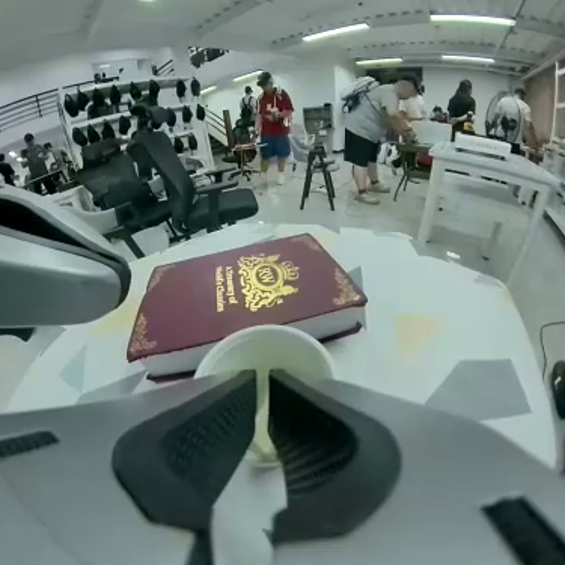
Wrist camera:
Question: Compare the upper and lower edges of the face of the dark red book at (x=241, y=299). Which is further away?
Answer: the upper edge

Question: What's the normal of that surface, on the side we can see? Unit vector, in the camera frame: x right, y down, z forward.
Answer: [-0.09, -0.76, -0.64]

